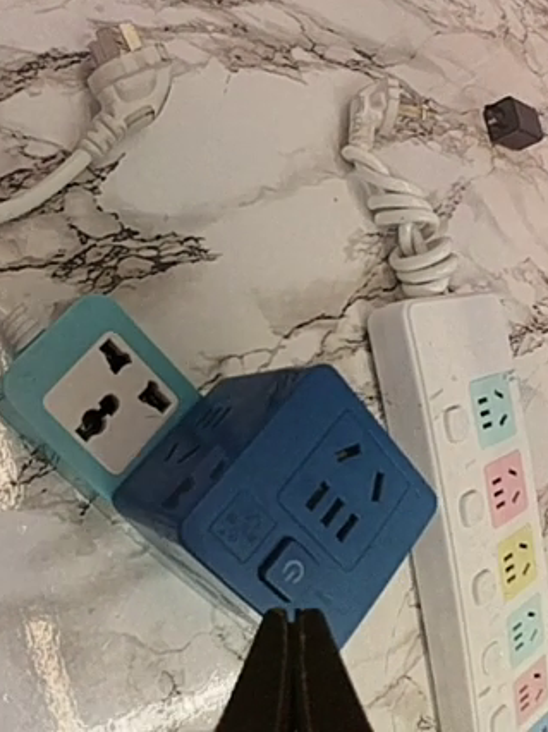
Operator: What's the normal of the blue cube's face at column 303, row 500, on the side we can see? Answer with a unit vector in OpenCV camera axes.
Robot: x=0.49, y=-0.12, z=-0.86
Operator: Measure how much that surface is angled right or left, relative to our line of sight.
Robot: right by 32 deg
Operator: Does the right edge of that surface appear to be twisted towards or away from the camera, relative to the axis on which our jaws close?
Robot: away from the camera
